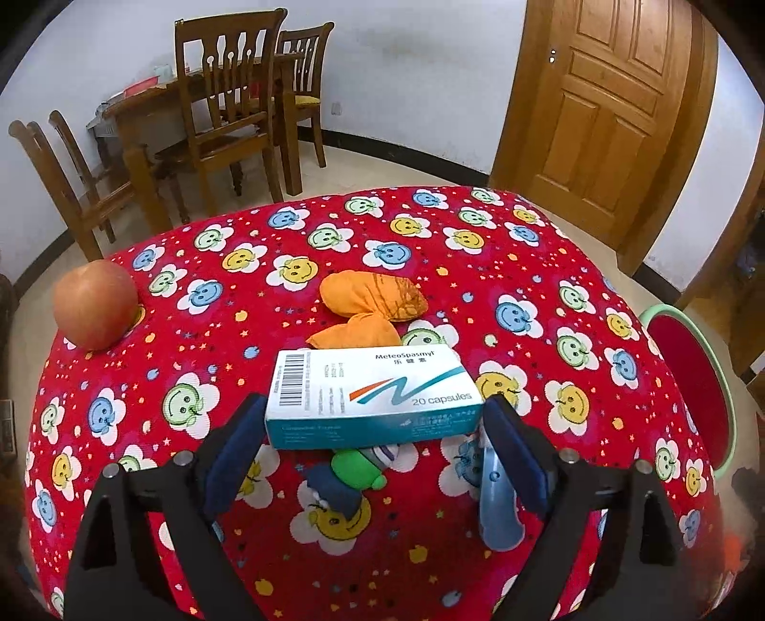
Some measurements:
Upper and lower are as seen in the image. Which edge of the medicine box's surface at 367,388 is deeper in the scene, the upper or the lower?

Upper.

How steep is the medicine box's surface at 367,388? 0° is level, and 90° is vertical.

21°.

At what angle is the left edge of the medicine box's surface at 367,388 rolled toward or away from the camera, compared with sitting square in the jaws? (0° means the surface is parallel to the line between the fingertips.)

Toward by 3°.

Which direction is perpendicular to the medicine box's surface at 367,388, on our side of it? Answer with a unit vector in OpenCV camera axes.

x=0.06, y=-0.87, z=-0.48

